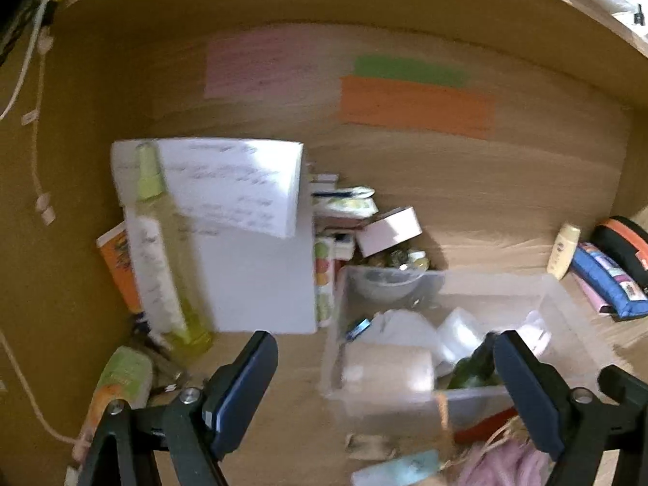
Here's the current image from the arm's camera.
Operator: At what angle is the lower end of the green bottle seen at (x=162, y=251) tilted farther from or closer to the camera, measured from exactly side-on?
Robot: 23° farther
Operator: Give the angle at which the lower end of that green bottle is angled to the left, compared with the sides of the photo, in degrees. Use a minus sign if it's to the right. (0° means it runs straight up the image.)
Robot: -13
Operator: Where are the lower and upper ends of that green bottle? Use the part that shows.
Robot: (x=195, y=356) and (x=148, y=141)
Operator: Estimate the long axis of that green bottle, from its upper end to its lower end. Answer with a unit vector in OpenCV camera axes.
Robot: (0.01, 0.92, 0.39)
